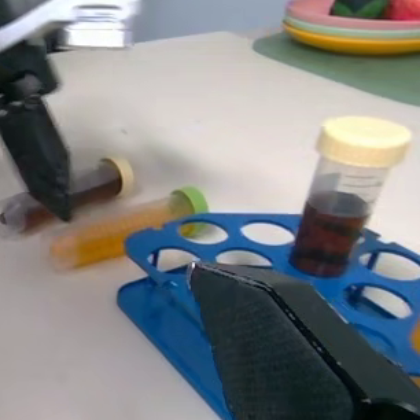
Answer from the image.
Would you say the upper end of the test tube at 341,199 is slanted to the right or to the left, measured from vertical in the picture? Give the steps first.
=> Ends: upper 371,117; lower 314,275
Result: Right
